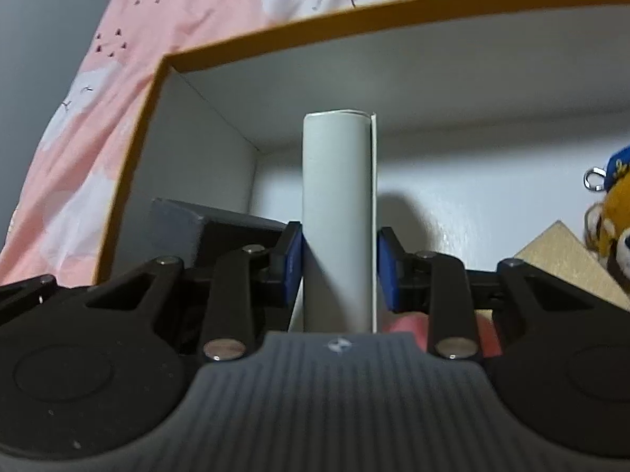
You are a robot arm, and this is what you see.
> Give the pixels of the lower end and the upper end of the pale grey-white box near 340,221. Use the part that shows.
341,332 and 339,109
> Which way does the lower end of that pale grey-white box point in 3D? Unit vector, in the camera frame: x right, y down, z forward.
[0.00, 1.00, -0.02]
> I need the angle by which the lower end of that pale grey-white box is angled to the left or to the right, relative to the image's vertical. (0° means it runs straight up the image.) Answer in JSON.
{"direction": "right", "degrees": 1}
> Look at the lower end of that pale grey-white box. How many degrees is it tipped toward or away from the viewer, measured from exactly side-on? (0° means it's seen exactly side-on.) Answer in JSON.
{"direction": "toward", "degrees": 3}
